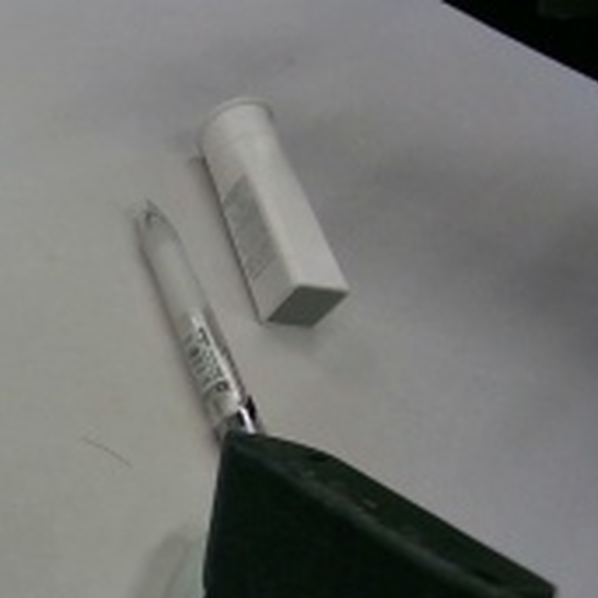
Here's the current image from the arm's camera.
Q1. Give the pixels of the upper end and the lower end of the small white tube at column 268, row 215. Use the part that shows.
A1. column 223, row 105 and column 312, row 323

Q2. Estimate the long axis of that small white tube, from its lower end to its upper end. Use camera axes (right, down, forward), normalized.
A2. (-0.30, -0.77, 0.56)

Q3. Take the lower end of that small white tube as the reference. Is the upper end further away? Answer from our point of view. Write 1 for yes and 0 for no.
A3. 1

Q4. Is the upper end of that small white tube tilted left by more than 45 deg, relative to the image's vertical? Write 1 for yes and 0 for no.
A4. 0

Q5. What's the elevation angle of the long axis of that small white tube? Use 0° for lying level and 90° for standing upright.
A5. 3 deg

